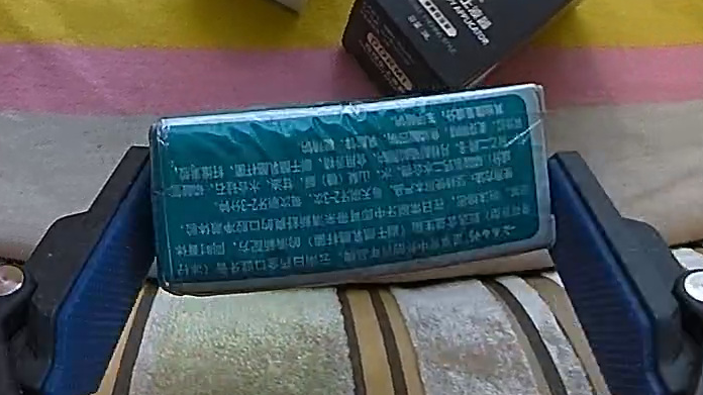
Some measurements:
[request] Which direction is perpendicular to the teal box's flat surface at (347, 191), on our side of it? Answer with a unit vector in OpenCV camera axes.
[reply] [0.14, 0.04, -0.99]
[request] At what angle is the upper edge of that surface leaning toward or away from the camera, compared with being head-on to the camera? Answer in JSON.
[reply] {"direction": "toward", "degrees": 2}
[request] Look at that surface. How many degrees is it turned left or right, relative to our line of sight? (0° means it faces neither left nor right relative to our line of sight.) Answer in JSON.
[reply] {"direction": "right", "degrees": 8}
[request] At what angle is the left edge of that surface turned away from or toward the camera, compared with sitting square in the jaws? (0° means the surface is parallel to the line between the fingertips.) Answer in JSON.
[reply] {"direction": "toward", "degrees": 7}
